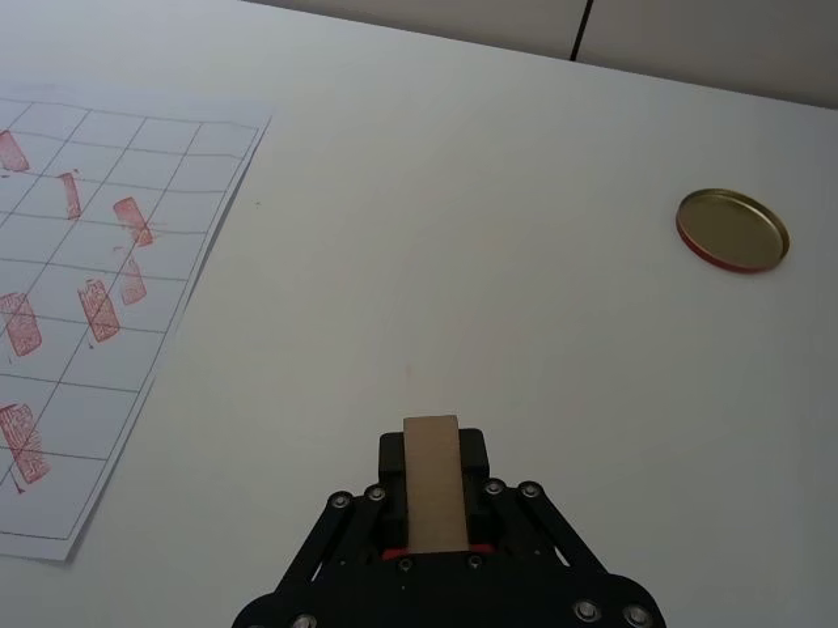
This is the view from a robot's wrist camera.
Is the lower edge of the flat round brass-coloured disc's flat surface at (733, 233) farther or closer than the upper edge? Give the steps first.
Normal (right, down, forward): [0.00, -0.47, -0.88]
Result: closer
